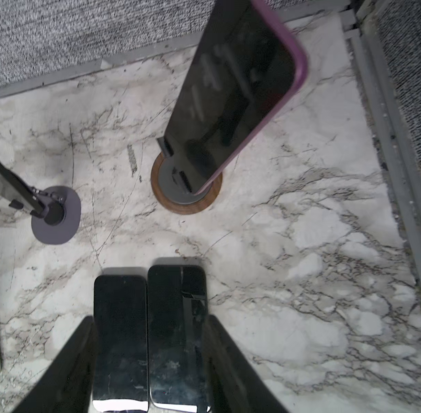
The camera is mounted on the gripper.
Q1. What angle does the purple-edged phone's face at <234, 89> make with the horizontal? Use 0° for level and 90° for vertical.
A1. 63°

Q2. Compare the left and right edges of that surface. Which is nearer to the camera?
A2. right

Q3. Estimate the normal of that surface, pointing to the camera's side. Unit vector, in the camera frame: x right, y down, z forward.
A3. x=-0.77, y=0.35, z=-0.53

